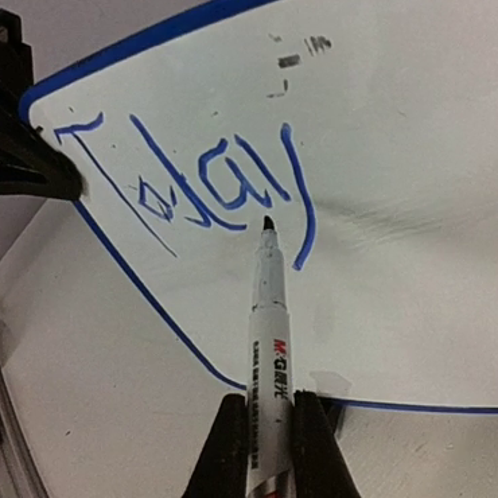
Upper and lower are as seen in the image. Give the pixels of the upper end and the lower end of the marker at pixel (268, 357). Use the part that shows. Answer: (271, 217) and (266, 497)
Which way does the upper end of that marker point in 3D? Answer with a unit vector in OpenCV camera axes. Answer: x=0.05, y=-0.64, z=0.76
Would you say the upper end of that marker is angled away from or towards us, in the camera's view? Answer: away from us
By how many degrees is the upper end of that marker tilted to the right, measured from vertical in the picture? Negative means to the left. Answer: 1
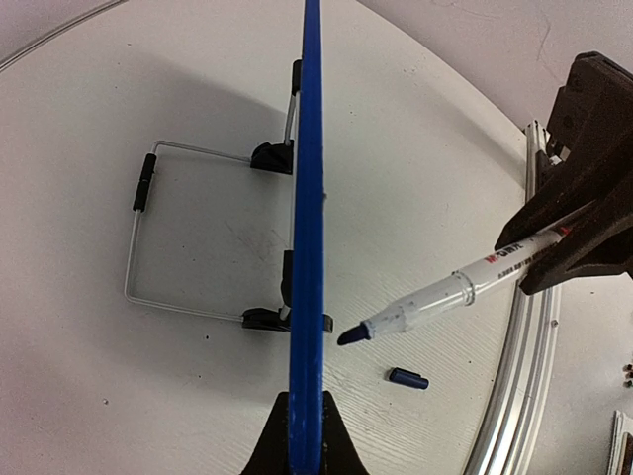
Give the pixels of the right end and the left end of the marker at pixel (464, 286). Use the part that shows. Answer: (583, 216) and (339, 344)
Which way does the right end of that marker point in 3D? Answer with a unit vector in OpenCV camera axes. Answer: x=0.92, y=-0.31, z=0.25
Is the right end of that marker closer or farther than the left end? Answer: farther
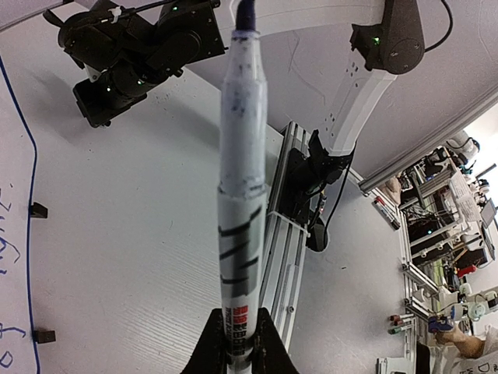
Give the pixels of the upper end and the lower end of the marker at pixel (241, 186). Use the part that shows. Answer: (245, 0) and (237, 373)
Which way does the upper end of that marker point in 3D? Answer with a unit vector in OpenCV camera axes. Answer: x=0.03, y=-0.95, z=-0.30
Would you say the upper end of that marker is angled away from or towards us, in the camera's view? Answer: towards us
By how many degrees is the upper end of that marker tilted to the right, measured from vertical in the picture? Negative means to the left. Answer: 1
